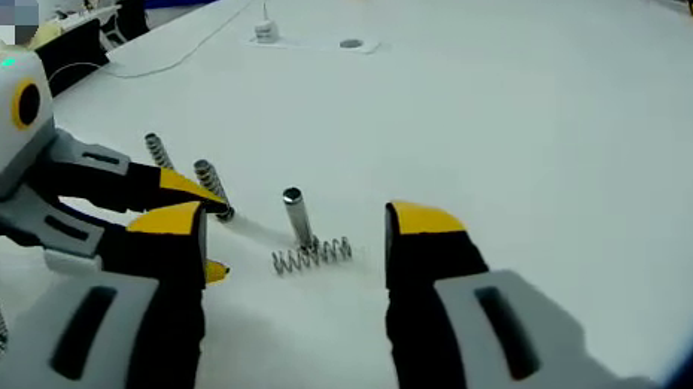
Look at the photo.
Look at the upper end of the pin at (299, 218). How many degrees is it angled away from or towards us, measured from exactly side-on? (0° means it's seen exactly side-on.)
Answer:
52° towards us
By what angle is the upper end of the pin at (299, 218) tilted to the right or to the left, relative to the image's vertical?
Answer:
17° to the left
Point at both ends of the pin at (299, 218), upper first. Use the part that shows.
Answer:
(289, 187) and (308, 249)
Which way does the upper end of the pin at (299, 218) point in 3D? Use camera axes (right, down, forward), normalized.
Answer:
[-0.09, -0.66, -0.75]
